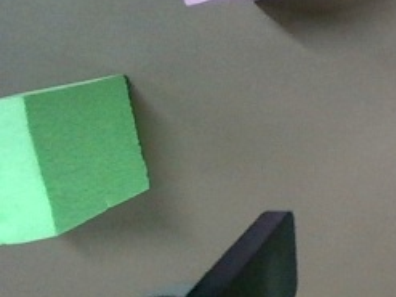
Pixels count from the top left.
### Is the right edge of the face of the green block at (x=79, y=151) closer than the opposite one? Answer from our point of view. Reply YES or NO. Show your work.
Normal (right, down, forward): (0.82, -0.12, -0.56)
Result: NO

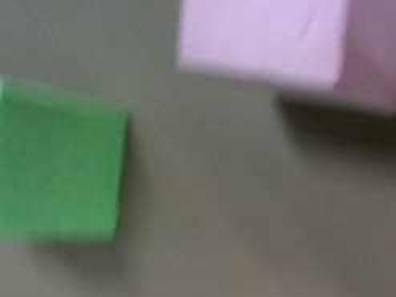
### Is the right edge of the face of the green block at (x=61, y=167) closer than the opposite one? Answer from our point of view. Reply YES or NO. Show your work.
Normal (right, down, forward): (0.74, 0.15, -0.66)
Result: NO

